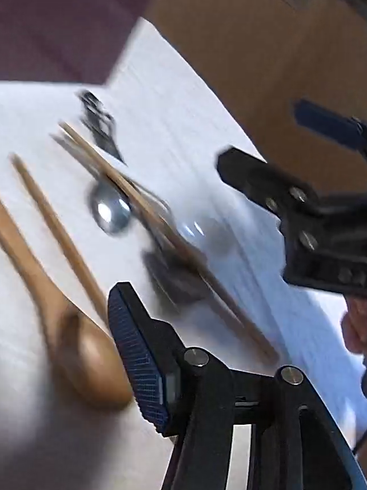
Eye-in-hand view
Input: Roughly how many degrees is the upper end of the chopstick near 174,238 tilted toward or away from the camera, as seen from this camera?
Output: toward by 6°
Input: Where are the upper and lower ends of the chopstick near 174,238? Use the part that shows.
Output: 60,123 and 276,360
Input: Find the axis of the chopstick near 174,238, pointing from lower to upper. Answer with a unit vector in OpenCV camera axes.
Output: x=-0.68, y=-0.72, z=-0.11
